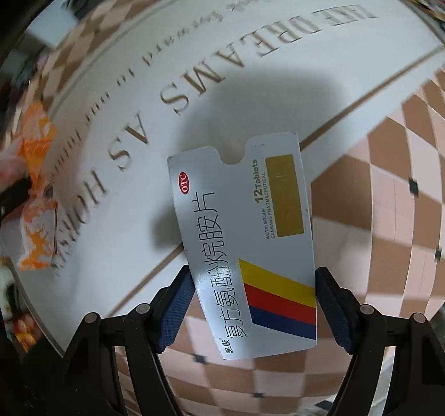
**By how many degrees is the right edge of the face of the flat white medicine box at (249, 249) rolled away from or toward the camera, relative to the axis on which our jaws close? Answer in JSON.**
{"direction": "toward", "degrees": 1}

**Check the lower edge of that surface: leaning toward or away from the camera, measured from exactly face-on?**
Away.

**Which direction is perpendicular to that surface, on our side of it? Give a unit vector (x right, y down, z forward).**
[-0.18, 0.12, -0.98]

